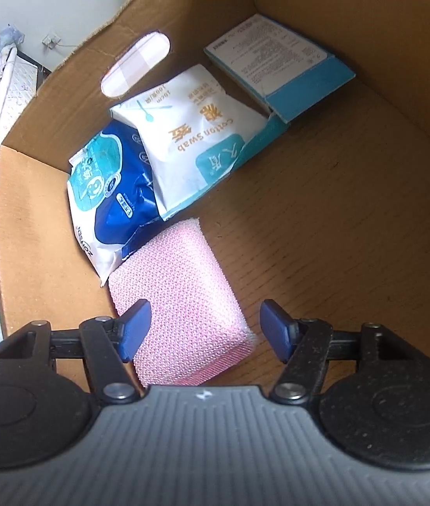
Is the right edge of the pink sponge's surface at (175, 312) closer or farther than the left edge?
Closer

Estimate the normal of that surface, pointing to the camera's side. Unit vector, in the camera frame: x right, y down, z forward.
[-0.31, -0.14, -0.94]

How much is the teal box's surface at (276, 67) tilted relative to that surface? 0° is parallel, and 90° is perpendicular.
8°

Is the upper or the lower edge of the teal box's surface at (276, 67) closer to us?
The lower edge

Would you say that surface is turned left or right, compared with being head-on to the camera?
Left

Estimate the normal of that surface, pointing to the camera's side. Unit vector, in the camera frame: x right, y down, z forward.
[-0.43, -0.19, -0.88]

